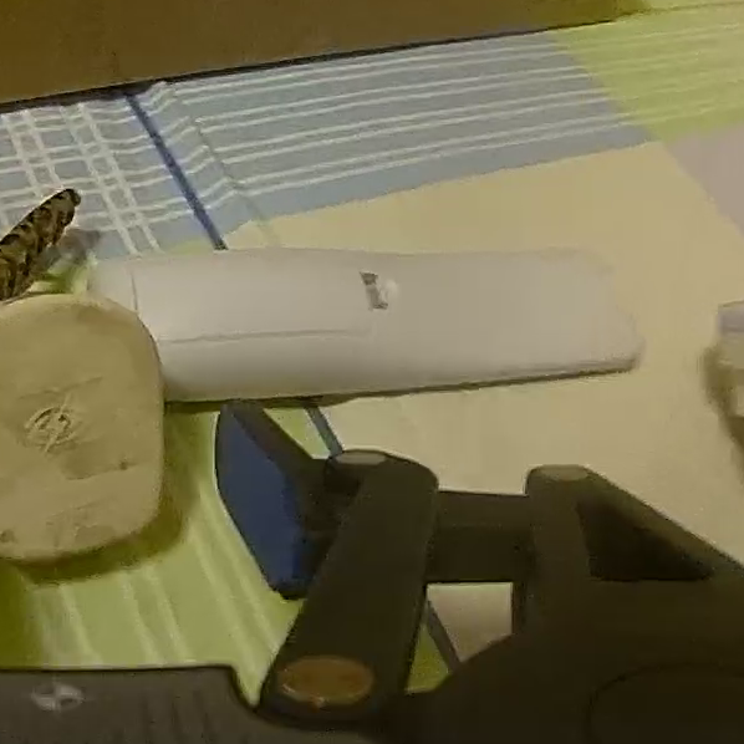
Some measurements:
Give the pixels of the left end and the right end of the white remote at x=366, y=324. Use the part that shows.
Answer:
x=88, y=321 and x=640, y=318
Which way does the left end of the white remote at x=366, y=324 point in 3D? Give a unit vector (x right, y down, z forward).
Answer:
(-0.90, 0.01, -0.44)
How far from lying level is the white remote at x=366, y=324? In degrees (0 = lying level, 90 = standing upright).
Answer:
5 degrees
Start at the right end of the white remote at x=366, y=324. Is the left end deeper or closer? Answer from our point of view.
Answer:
closer
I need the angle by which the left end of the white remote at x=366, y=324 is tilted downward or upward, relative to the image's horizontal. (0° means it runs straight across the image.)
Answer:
0 degrees
